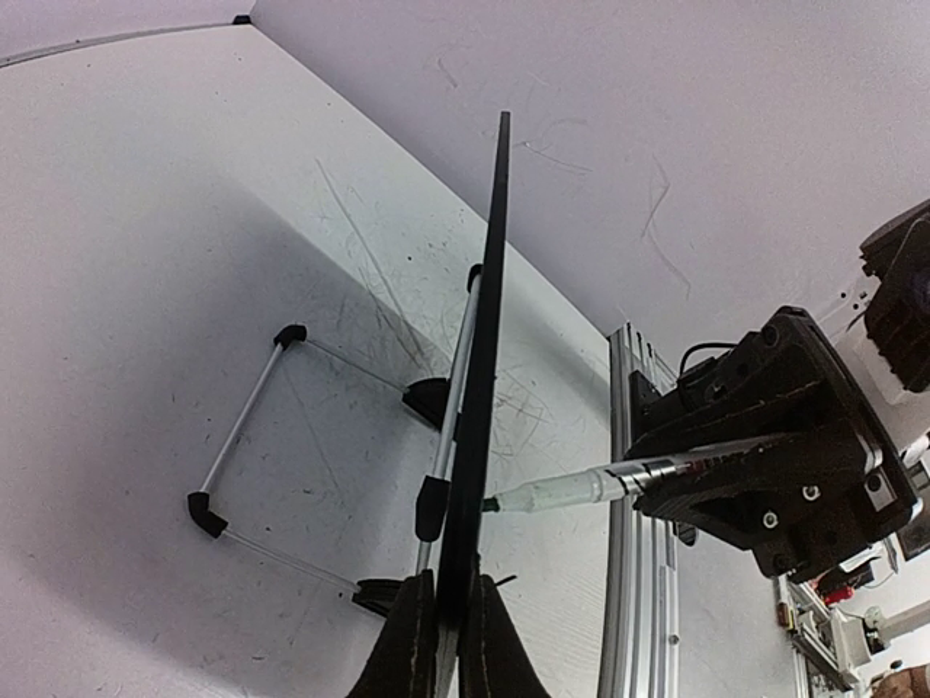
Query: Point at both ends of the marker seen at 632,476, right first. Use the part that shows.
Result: 780,433 and 482,508
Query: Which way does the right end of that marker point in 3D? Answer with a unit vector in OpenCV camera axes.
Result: x=0.96, y=-0.08, z=0.28
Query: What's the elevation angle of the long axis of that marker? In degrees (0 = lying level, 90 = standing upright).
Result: 30°
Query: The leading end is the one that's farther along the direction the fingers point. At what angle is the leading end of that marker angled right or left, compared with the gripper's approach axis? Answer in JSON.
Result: {"direction": "right", "degrees": 75}
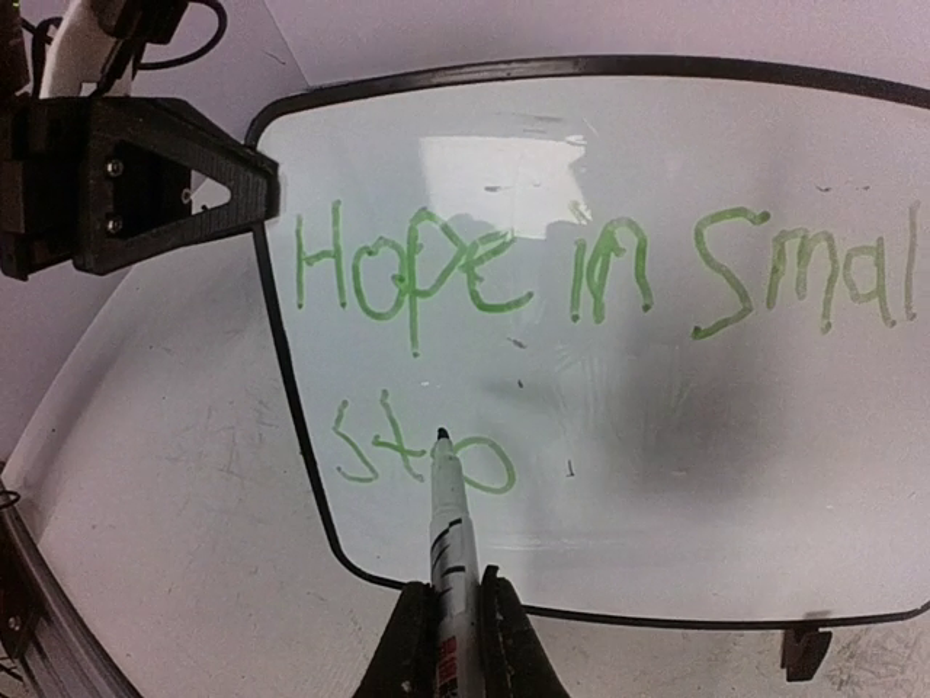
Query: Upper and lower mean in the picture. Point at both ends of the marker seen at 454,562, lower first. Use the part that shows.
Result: 462,697 and 446,427
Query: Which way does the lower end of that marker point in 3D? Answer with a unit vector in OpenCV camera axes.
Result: x=0.06, y=0.37, z=-0.93
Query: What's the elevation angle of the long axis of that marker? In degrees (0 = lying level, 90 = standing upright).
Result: 31°
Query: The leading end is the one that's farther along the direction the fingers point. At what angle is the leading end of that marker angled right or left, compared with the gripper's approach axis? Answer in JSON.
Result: {"direction": "left", "degrees": 2}
